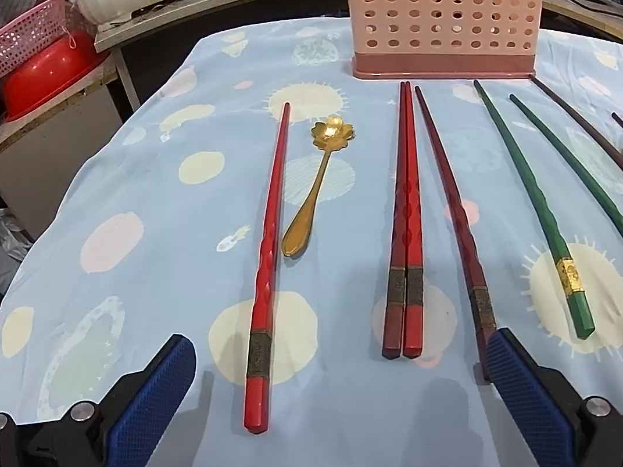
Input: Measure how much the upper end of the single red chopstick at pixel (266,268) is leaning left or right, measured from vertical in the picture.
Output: 5 deg right.
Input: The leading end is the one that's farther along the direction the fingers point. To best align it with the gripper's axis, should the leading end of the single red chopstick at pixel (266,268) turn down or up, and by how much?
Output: Turn it 29 deg down.
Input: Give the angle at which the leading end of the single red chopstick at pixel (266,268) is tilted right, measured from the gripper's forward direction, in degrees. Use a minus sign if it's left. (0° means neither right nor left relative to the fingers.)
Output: -3
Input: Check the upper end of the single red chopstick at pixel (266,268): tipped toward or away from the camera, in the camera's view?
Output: Away.
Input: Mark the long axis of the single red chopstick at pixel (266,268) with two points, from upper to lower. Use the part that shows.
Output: (286,102) and (256,434)
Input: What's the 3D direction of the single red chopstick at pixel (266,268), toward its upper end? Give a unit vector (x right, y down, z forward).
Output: [-0.01, -0.71, 0.70]
